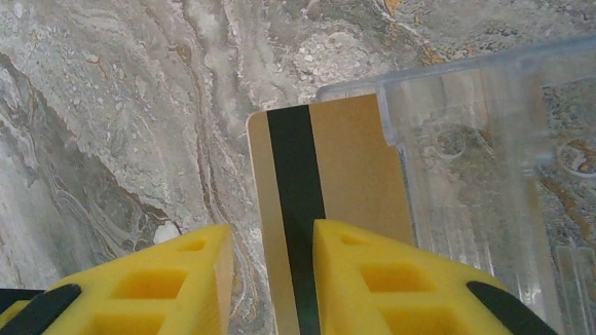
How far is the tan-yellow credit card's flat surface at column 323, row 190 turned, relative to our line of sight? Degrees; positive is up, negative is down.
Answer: -12
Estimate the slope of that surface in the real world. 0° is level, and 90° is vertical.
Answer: 24°
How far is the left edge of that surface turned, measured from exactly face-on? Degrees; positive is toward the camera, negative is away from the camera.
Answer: -3
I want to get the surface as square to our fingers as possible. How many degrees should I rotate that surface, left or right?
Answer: Turn it 12° right
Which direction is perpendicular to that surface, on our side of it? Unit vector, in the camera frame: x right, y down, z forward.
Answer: x=-0.12, y=0.15, z=-0.98
